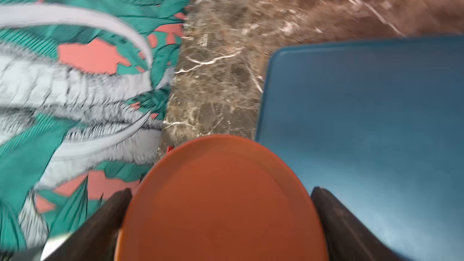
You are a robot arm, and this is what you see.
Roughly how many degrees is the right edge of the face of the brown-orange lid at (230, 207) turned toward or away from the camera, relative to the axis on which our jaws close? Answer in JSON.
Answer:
{"direction": "none", "degrees": 0}
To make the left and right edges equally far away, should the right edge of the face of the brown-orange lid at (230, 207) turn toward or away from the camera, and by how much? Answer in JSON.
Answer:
{"turn": "toward", "degrees": 3}
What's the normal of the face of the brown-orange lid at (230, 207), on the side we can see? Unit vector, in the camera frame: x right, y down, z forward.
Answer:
[0.06, -0.25, -0.97]
